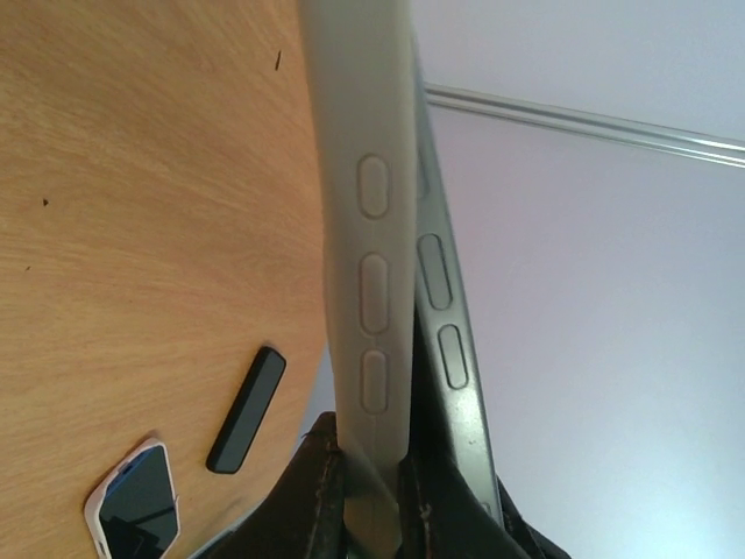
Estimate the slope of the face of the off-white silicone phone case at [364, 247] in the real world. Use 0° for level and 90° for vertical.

77°

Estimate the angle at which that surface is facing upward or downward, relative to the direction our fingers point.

up by 6°

